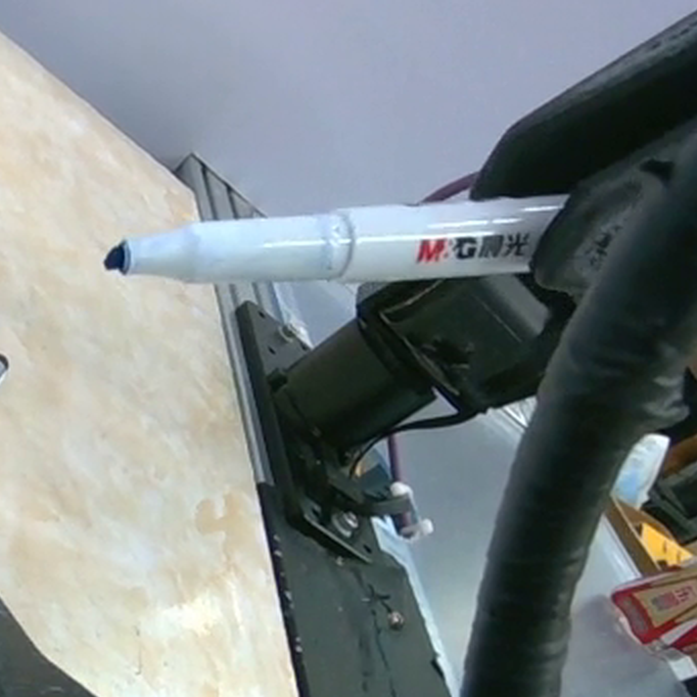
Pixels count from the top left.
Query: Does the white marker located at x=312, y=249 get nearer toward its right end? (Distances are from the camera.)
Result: no
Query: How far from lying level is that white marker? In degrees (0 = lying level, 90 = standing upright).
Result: 38°
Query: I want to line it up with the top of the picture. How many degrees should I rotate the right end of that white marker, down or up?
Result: turn it 3° down
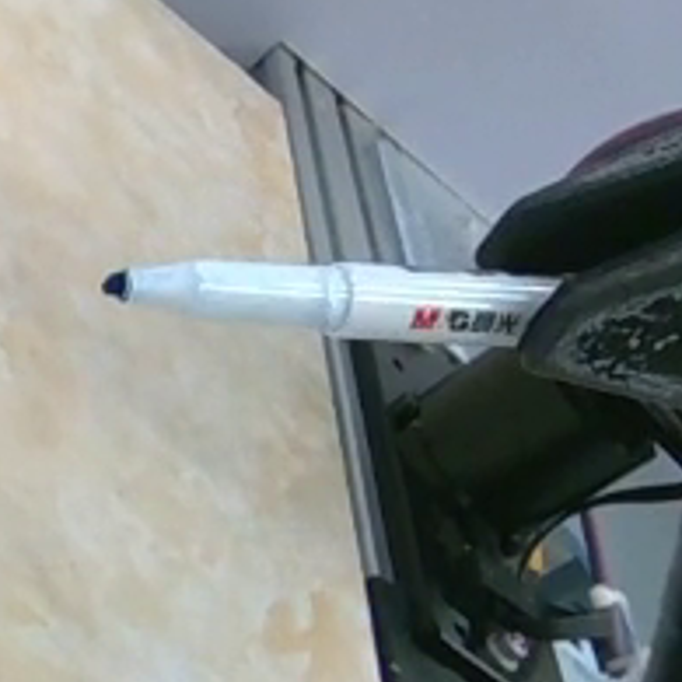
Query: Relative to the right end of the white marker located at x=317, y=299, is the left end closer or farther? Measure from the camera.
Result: closer
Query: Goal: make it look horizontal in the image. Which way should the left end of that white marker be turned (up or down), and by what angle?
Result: turn it 5° down
